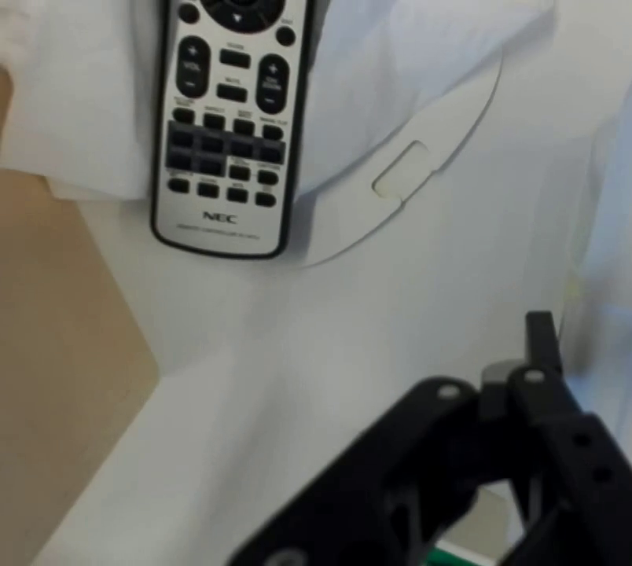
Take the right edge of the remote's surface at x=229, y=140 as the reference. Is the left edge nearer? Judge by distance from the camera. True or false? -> False
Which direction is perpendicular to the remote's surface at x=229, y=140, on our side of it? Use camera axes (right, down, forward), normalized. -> [-0.09, 0.26, -0.96]
